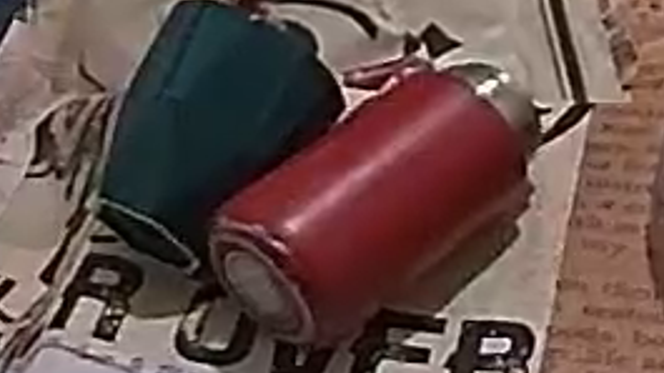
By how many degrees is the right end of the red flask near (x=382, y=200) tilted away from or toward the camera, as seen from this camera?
29 deg away

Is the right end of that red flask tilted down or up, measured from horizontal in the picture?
up

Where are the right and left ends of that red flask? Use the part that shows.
(x=521, y=87) and (x=240, y=308)

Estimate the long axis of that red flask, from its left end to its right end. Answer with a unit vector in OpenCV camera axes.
[0.69, -0.56, 0.46]

